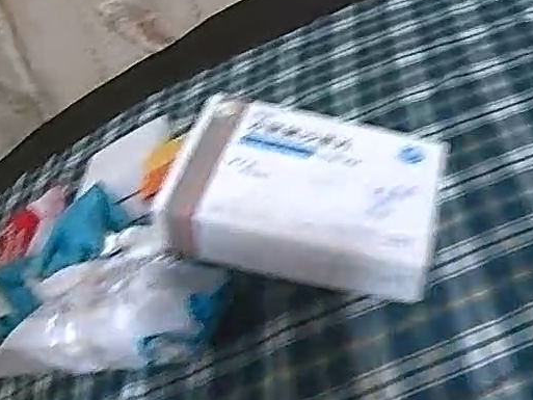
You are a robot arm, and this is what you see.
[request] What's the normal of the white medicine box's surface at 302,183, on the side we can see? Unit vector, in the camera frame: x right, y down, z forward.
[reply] x=-0.01, y=-0.68, z=-0.73
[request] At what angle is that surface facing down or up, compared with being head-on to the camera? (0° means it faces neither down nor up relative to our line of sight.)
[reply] Up by 44 degrees
